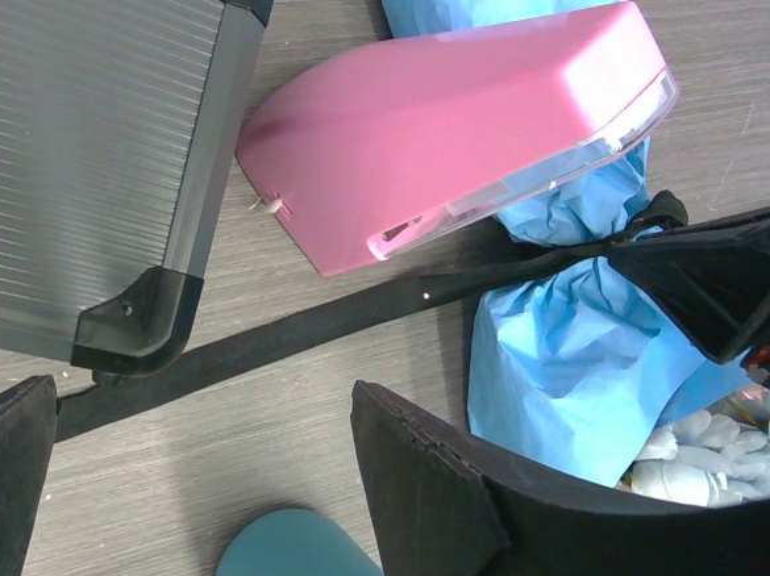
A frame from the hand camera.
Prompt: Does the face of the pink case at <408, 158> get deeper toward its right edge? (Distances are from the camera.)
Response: No

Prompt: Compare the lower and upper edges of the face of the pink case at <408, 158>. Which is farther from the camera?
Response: Lower

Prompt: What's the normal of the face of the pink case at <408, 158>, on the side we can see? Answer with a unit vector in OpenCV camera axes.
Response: (-0.57, 0.63, -0.52)

